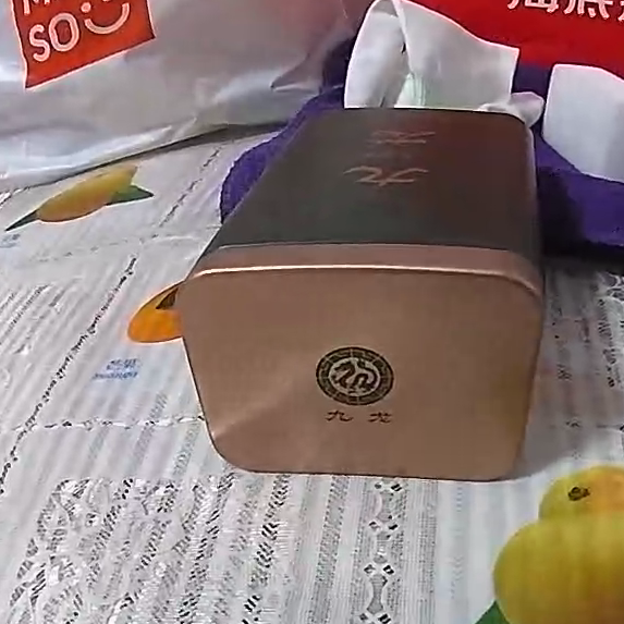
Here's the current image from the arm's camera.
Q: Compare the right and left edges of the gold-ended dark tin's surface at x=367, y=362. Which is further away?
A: The left edge.
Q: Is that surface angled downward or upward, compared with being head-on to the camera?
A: Down.
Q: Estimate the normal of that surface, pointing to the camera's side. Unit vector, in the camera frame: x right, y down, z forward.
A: (-0.19, 0.51, -0.84)
